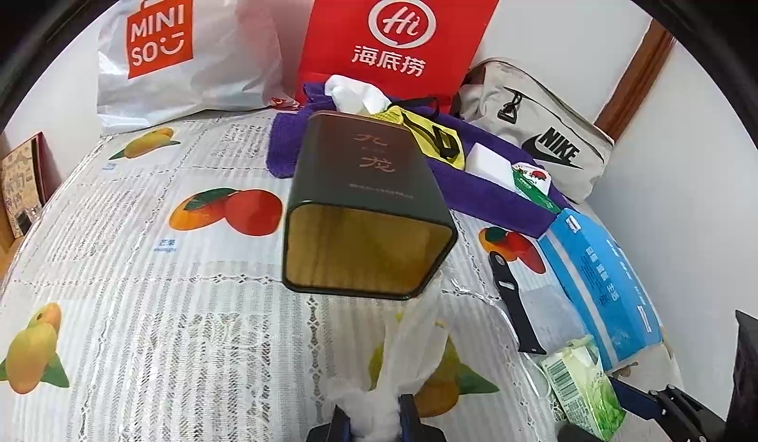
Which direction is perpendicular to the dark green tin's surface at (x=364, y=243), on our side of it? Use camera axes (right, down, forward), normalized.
[0.09, 0.65, -0.75]
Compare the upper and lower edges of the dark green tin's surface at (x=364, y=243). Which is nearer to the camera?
upper
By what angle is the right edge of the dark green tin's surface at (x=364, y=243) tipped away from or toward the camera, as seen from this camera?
5° away
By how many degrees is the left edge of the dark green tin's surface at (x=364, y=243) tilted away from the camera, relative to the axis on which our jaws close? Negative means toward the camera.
-5
